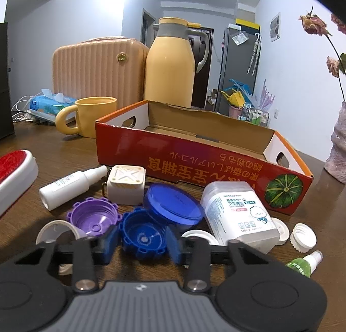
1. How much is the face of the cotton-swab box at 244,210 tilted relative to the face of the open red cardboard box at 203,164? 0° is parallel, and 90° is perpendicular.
89 degrees
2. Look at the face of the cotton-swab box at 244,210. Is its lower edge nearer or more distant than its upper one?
nearer
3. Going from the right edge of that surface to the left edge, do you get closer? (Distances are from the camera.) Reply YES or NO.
YES
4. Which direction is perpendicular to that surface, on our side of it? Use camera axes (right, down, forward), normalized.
[0.15, -0.83, -0.54]
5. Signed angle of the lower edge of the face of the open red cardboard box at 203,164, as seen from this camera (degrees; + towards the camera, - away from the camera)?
-29
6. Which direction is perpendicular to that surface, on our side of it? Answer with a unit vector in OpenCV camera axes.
[-0.23, 0.49, -0.84]
